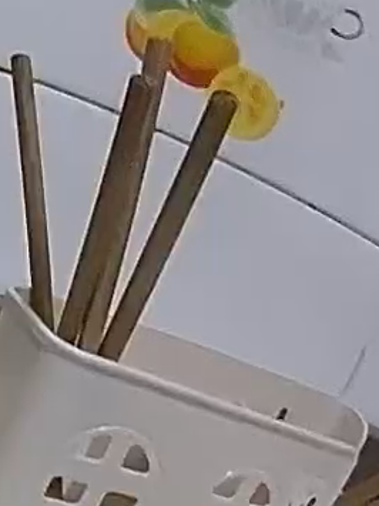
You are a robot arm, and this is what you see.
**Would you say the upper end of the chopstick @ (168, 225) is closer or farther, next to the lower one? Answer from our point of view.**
closer

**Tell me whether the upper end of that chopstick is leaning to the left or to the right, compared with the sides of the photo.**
to the right

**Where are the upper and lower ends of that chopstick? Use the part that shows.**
(227, 91) and (106, 358)

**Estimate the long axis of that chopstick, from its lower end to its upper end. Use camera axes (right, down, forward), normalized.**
x=0.40, y=-0.78, z=-0.48

